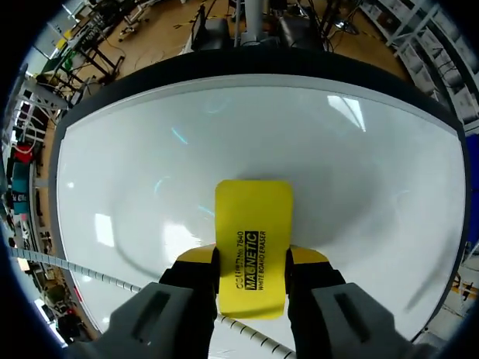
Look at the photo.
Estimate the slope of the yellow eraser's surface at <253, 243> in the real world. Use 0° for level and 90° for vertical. 6 degrees
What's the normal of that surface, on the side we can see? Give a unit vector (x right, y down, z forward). [-0.04, -0.15, -0.99]
